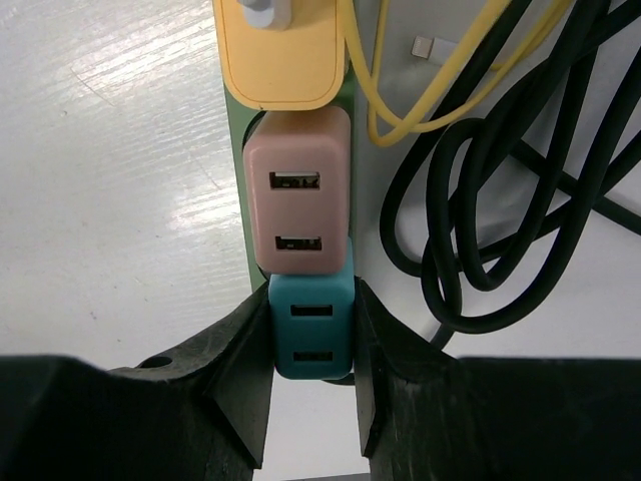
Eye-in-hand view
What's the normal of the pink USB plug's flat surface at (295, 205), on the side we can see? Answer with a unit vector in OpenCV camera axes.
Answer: [-0.04, 0.52, -0.85]
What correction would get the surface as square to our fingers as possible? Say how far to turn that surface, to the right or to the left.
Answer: Turn it to the right by 1 degree.
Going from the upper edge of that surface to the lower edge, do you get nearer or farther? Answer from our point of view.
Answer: Farther.
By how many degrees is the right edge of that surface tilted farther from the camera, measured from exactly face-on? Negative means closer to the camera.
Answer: -6
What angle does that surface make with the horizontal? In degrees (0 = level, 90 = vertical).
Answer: 4 degrees.
